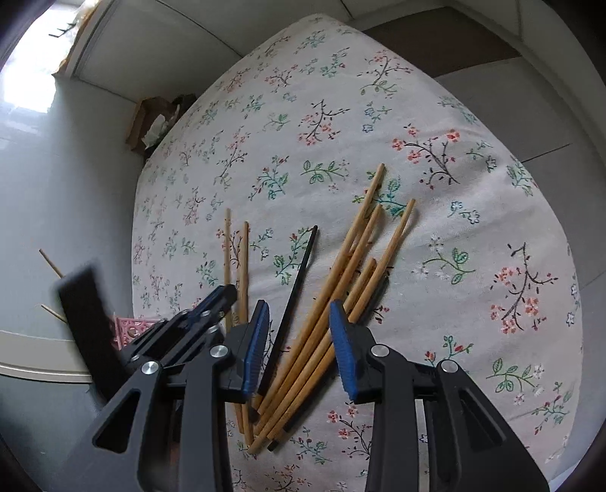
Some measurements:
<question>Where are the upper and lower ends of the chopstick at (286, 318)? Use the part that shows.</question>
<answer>(316, 225) and (256, 409)</answer>
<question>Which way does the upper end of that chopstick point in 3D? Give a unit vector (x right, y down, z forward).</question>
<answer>x=0.30, y=-0.95, z=0.01</answer>
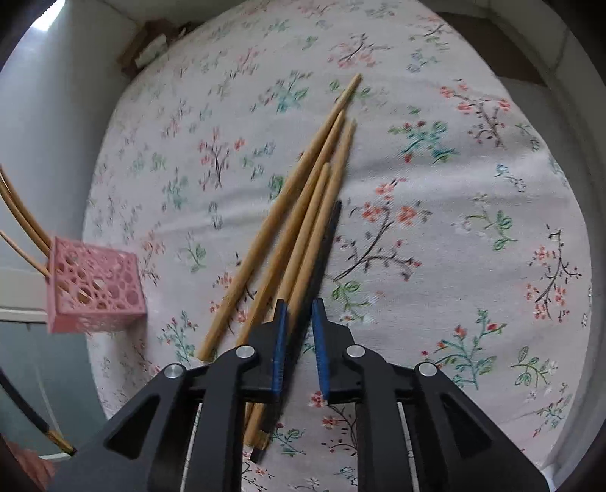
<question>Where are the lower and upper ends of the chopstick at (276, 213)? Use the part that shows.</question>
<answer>(203, 360) and (360, 74)</answer>
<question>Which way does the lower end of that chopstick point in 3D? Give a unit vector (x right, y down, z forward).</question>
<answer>x=-0.48, y=0.87, z=0.05</answer>
